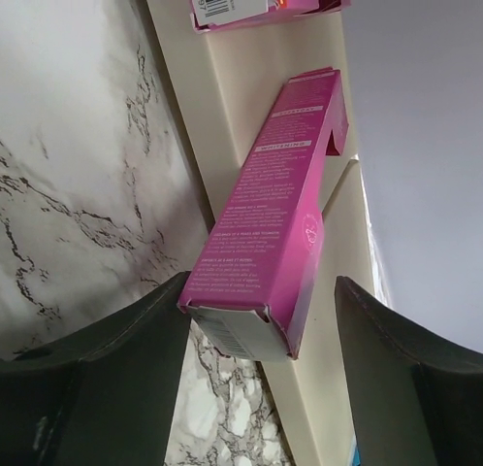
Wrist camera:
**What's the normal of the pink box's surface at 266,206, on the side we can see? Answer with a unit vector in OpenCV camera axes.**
[-0.28, -0.72, -0.64]

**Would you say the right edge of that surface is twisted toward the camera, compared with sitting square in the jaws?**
yes

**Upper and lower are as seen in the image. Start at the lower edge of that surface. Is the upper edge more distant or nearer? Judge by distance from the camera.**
more distant

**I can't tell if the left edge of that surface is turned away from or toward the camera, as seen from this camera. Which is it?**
away from the camera

